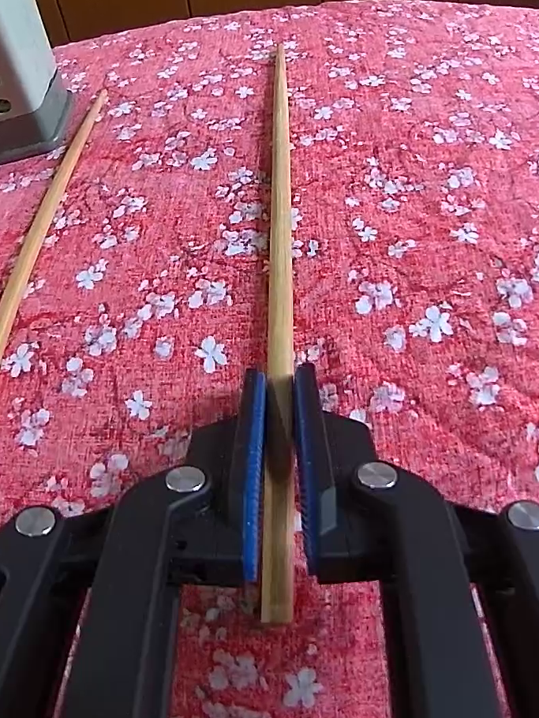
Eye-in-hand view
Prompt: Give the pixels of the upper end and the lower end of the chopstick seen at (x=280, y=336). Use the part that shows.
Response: (x=282, y=46) and (x=277, y=623)

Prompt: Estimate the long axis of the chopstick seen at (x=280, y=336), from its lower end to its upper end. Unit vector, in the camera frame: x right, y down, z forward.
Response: x=0.02, y=-0.87, z=0.49

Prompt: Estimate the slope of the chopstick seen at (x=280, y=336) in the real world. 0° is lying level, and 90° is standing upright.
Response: 1°

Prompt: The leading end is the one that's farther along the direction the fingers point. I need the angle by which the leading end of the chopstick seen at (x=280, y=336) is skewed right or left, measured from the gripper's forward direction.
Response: 0°

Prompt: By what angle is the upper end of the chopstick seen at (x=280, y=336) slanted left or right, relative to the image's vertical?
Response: 0°

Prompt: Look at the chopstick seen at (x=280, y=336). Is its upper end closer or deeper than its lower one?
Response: Deeper

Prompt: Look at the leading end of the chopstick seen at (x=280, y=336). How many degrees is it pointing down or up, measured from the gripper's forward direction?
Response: Up by 34°

